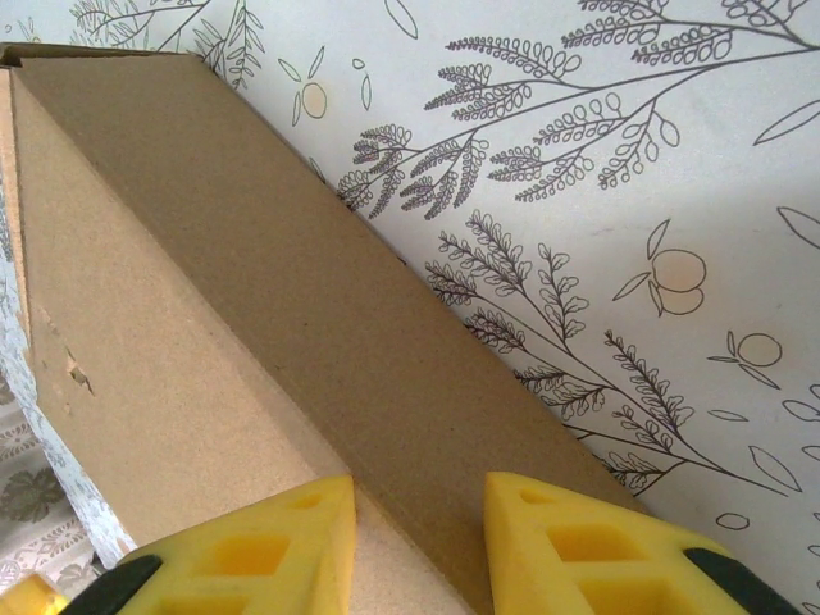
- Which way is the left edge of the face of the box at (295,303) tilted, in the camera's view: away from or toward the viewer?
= toward the viewer
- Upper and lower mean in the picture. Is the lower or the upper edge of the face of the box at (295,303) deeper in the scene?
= the upper edge
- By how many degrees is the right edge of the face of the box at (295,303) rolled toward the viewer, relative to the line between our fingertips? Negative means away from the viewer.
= -26
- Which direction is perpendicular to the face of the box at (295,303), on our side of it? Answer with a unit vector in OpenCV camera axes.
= x=0.42, y=-0.61, z=-0.67
